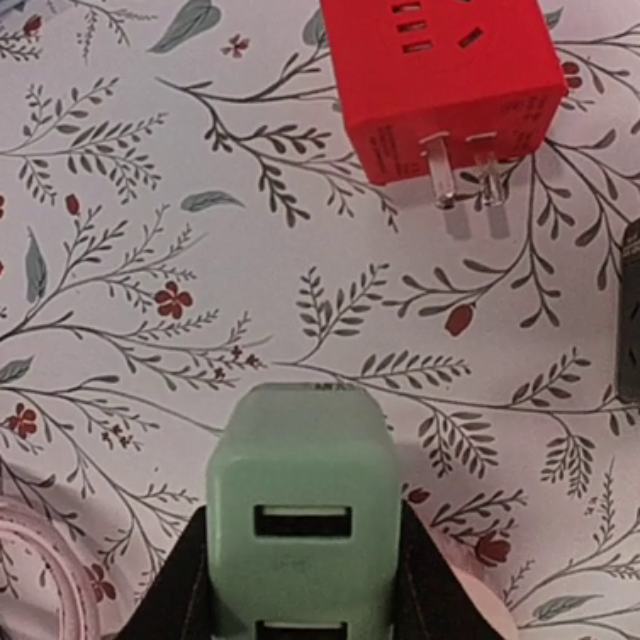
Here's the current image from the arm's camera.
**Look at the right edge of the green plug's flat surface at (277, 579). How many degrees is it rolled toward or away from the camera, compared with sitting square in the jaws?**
0°

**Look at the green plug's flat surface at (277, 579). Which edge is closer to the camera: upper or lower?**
upper

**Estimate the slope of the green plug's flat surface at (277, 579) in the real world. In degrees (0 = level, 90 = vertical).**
16°

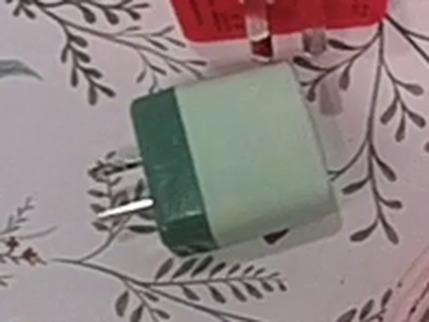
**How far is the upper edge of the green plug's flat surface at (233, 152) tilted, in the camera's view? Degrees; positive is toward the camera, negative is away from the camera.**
-16

